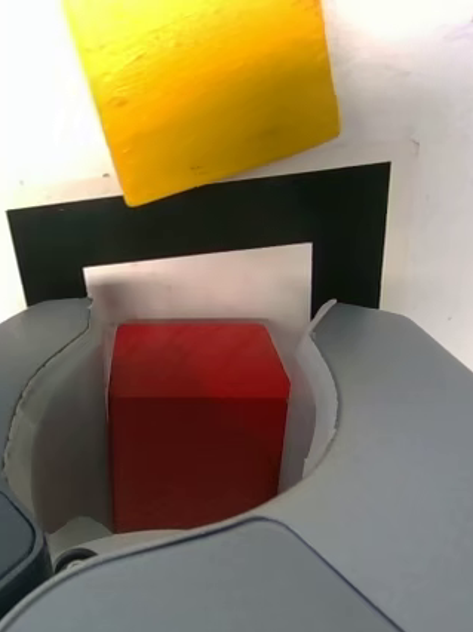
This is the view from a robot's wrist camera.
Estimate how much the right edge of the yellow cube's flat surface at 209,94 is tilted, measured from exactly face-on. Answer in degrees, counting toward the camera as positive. -7
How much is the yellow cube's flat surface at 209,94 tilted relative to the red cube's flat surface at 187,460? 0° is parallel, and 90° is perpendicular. 10°
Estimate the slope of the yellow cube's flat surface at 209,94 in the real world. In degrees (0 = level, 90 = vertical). 2°
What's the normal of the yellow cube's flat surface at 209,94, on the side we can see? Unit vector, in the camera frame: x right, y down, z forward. x=0.16, y=0.42, z=-0.89
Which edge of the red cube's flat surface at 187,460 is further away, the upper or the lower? Lower
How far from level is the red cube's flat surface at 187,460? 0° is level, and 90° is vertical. 10°
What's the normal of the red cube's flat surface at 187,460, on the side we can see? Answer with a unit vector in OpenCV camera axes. x=0.18, y=0.26, z=-0.95
